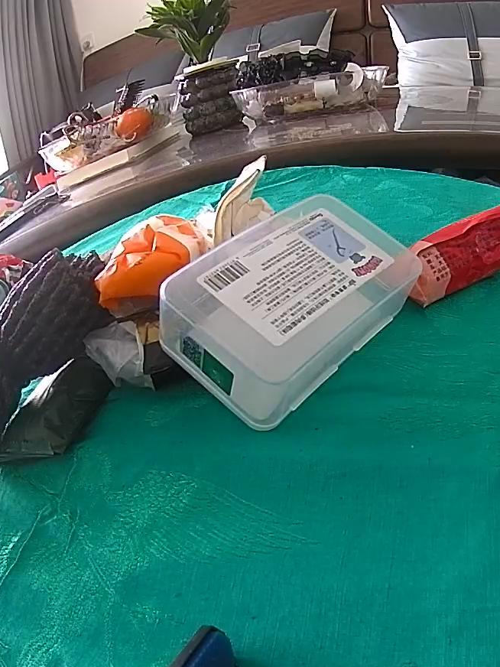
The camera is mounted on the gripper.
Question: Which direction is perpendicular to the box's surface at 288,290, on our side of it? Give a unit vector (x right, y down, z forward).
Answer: x=0.09, y=-0.58, z=-0.81

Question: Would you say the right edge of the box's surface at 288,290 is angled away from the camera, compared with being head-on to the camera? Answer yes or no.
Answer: Yes

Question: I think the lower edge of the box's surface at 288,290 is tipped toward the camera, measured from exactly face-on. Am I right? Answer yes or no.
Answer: Yes

